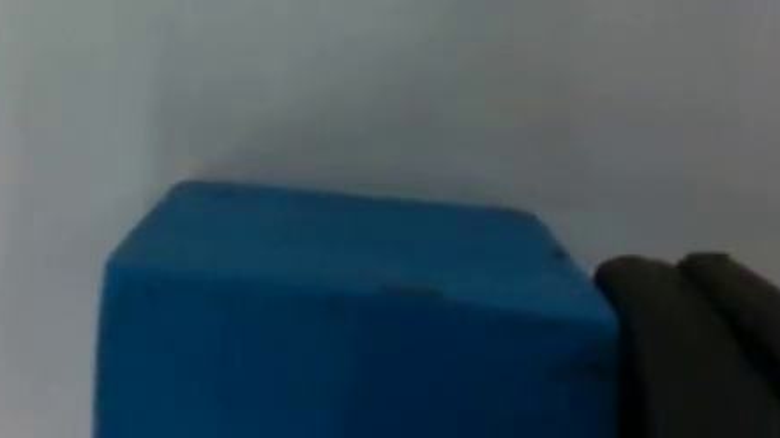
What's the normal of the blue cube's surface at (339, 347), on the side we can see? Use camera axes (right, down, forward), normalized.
(0.00, 0.13, -0.99)
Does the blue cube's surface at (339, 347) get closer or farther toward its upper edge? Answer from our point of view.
Closer
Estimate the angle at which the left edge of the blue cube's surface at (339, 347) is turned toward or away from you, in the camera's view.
3° away
